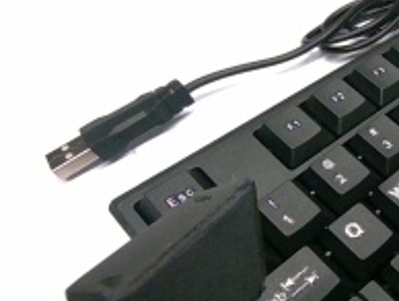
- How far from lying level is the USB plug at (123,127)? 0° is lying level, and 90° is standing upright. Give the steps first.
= Ends: right (185,89); left (52,170)
Axis, left to right (right, down, forward): (0.79, -0.61, 0.08)
Up: (-0.22, -0.59, -0.77)
Result: 7°
